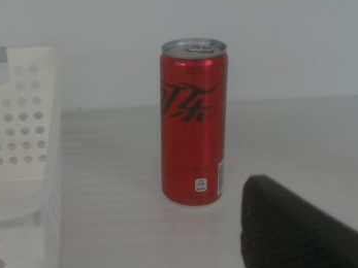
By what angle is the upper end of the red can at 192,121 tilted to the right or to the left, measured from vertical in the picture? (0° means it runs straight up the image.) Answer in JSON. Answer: {"direction": "right", "degrees": 1}
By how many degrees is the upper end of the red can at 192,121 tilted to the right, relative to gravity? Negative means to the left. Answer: 1
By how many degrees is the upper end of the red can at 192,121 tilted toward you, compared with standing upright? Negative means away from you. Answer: 5
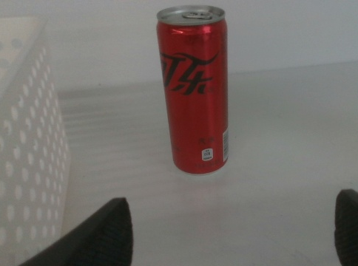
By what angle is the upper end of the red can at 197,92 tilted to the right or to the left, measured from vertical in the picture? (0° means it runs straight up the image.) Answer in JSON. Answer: {"direction": "left", "degrees": 3}
